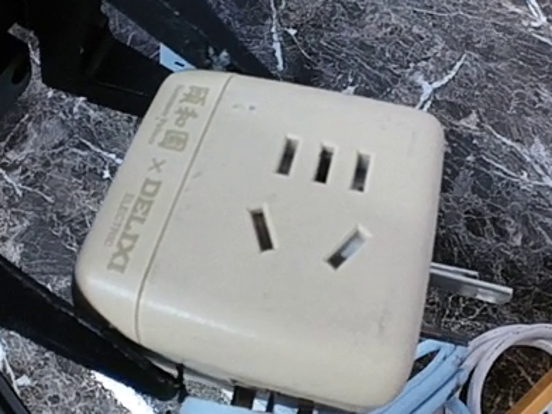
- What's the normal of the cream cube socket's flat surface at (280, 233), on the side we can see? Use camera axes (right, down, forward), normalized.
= x=0.00, y=-0.45, z=-0.89
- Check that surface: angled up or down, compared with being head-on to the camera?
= up
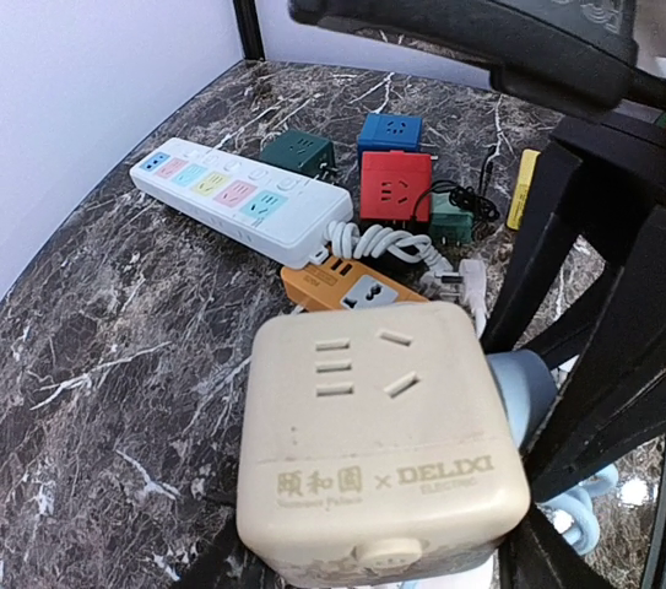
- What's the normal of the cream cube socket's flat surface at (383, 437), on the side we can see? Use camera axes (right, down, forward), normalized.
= x=-0.08, y=-0.73, z=-0.67
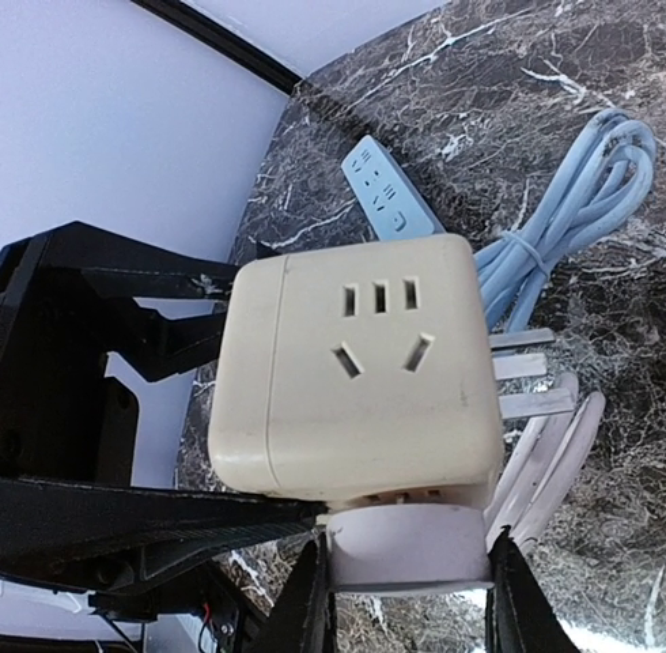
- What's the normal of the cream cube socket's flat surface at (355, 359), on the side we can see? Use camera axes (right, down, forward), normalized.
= x=-0.24, y=-0.55, z=-0.80
